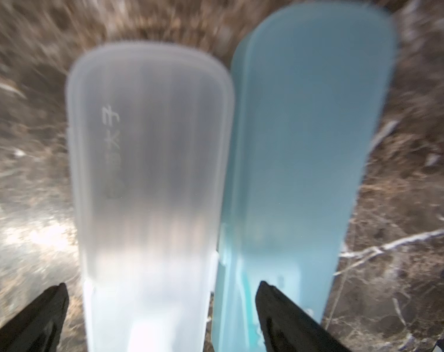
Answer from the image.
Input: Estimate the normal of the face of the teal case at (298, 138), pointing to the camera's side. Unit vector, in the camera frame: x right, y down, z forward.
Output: x=0.44, y=0.22, z=-0.87
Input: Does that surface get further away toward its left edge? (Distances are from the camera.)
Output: no
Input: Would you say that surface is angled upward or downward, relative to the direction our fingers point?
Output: up
